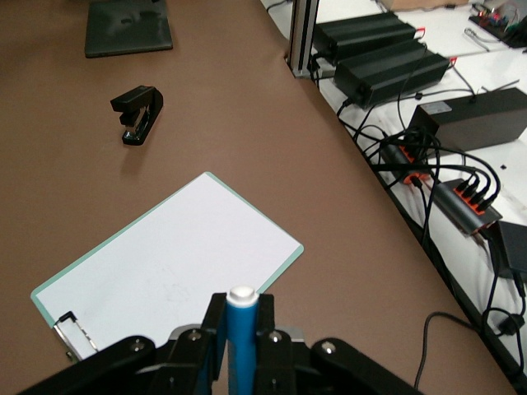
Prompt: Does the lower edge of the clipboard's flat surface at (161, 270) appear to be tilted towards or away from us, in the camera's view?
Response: Towards

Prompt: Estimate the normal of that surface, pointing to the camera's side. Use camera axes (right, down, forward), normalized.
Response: x=0.03, y=-0.62, z=-0.78

